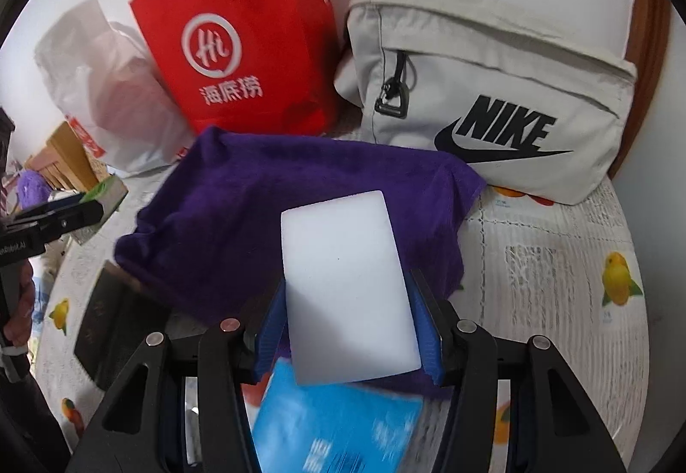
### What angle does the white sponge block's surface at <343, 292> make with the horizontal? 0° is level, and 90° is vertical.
11 degrees

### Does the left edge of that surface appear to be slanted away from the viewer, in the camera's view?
yes

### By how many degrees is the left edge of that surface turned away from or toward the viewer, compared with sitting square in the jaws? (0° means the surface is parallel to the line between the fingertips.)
10 degrees away

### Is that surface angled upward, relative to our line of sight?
yes

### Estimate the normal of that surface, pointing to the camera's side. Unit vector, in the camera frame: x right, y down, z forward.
[-0.19, -0.34, -0.92]

